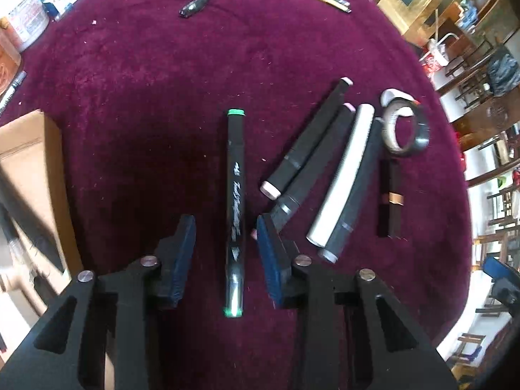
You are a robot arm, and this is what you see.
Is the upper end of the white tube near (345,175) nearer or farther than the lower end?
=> Farther.
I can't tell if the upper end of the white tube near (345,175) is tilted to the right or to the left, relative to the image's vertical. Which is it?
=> To the right.
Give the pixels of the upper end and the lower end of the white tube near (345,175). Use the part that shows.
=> (368,104) and (313,244)
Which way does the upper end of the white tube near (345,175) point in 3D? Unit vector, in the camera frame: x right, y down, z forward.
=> [0.51, -0.83, 0.24]
